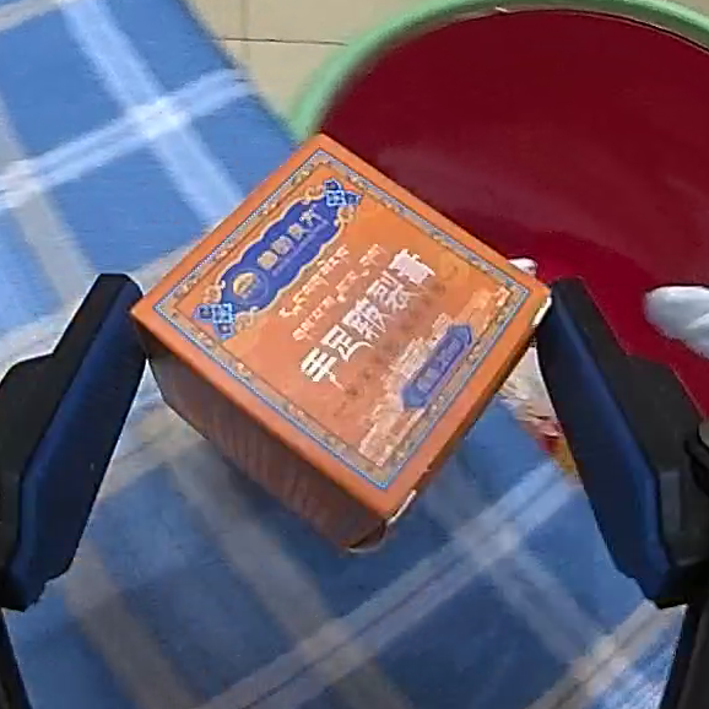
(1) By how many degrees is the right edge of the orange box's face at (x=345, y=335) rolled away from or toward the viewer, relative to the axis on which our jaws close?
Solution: 2° away from the viewer.
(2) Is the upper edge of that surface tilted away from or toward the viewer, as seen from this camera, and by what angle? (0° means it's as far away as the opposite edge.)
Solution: 20° away from the viewer.
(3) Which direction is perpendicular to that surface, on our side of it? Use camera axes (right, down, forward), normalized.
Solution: [0.05, -0.33, -0.94]
